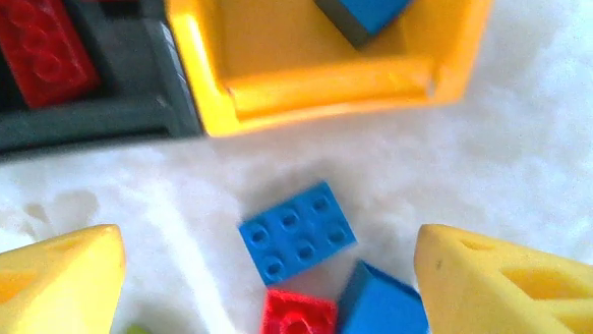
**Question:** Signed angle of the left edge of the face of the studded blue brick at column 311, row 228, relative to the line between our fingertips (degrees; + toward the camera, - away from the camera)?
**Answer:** -1

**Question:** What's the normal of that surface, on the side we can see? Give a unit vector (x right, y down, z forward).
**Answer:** x=0.06, y=-0.01, z=-1.00

